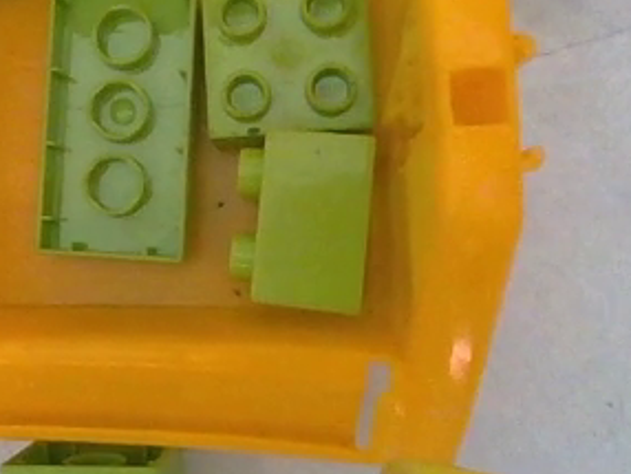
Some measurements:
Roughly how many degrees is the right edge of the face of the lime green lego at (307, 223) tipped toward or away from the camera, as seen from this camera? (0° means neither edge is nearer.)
toward by 2°
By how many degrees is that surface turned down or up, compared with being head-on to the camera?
up by 2°
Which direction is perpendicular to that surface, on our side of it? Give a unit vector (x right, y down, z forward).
[-0.03, -0.02, -1.00]
